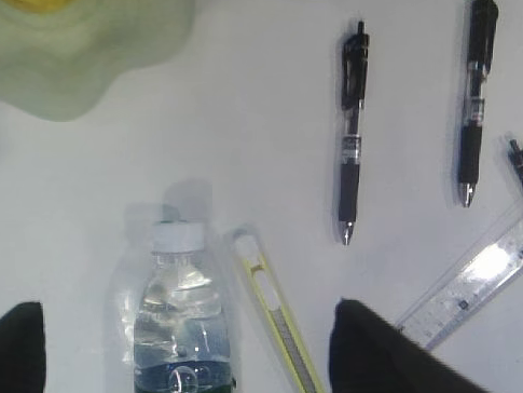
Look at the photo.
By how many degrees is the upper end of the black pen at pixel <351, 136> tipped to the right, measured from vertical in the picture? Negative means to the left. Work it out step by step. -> Ends: upper <357, 22>; lower <347, 244>
Result: 3
